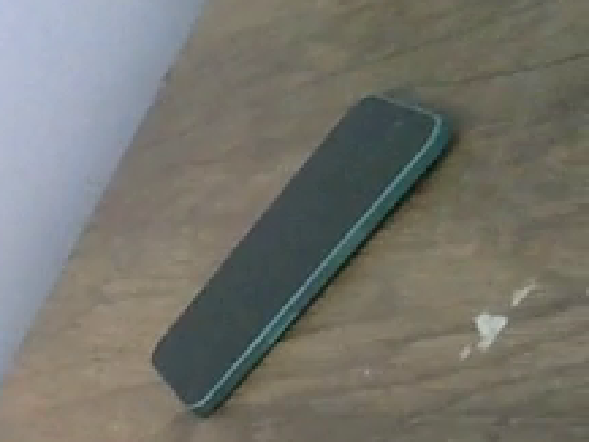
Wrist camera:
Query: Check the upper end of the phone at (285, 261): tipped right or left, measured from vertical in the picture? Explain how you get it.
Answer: Ends: upper (416, 100); lower (174, 399)
Result: right
